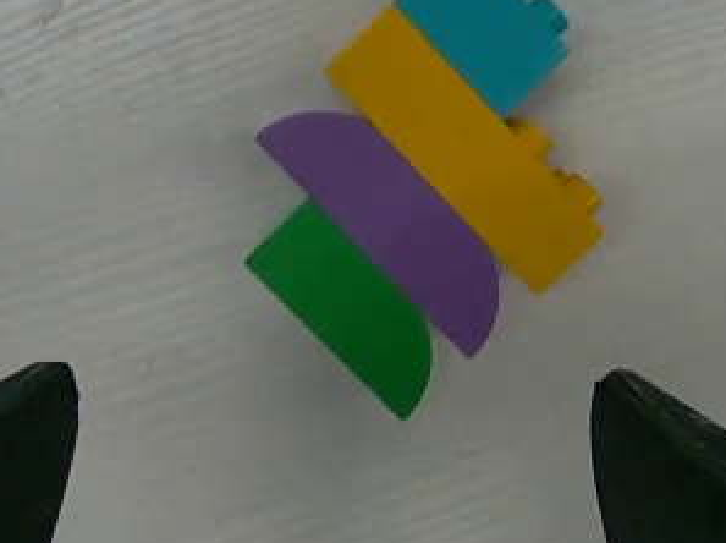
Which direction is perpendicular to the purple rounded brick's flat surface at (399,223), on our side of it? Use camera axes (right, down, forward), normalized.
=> x=0.02, y=0.17, z=-0.99
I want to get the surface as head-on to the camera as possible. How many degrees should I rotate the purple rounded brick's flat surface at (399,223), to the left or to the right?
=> turn it 3° left
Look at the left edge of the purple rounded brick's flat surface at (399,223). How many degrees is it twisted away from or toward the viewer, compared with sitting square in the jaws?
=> 1° toward
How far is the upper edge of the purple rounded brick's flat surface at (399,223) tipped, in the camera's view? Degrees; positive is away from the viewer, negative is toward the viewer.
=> -7
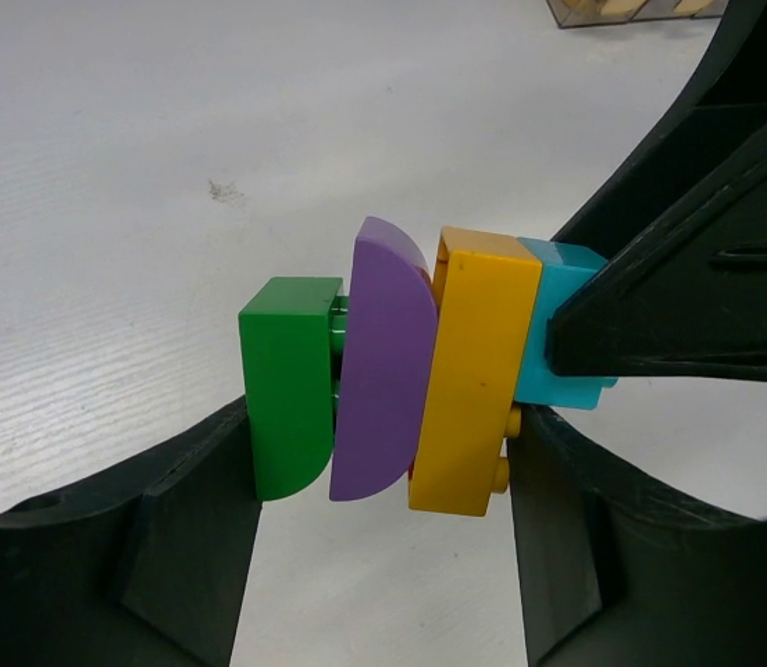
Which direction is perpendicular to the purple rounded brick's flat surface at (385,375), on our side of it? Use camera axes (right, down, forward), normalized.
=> x=-0.05, y=0.35, z=-0.94
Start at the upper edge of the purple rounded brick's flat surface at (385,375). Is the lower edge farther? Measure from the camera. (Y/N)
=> Y
